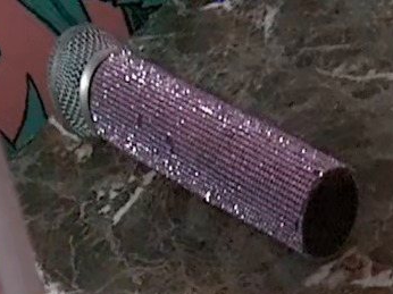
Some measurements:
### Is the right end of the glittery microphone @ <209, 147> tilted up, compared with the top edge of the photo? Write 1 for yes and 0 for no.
0

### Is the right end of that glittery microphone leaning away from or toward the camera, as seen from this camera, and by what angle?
52° toward

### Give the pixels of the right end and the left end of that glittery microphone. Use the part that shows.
<351, 228> and <51, 58>

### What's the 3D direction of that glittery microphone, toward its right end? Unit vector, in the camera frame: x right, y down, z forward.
(0.58, 0.25, -0.78)

